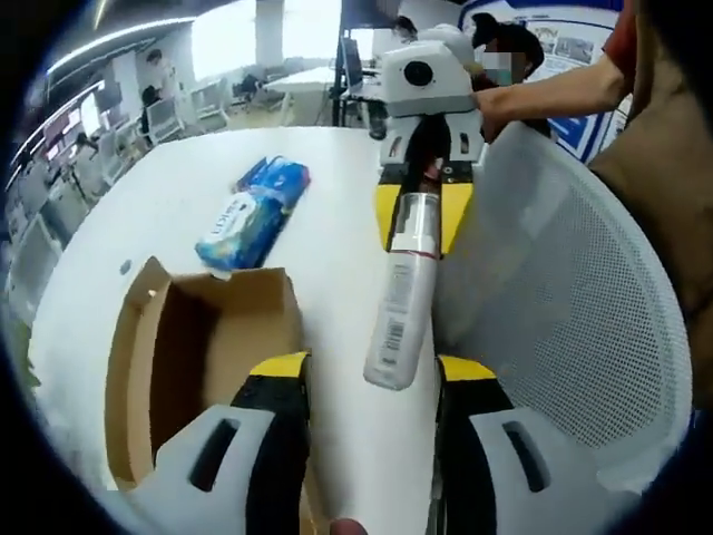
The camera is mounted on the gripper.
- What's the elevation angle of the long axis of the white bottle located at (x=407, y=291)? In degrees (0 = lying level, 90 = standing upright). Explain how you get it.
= Ends: upper (x=422, y=192); lower (x=387, y=388)
Axis, lower to upper (right, down, forward): x=0.21, y=-0.96, z=0.17
Up: x=0.05, y=-0.61, z=-0.79
Result: 27°.
